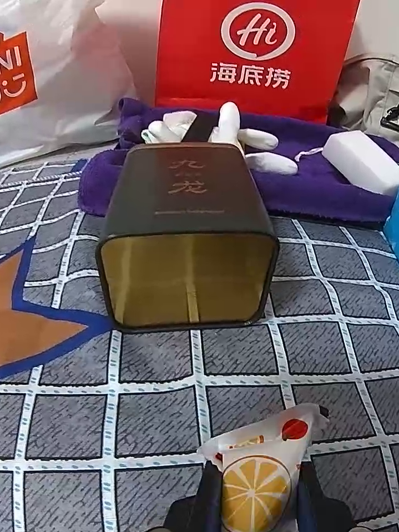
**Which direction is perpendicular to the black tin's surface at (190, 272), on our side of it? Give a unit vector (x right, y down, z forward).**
x=0.07, y=0.65, z=-0.76

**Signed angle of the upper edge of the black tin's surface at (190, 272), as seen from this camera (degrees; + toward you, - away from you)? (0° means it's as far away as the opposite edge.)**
41

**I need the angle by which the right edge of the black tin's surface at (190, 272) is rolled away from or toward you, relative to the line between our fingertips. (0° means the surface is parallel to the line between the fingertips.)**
away from me by 10°

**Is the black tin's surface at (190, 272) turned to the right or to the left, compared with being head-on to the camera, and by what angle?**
to the right by 4°

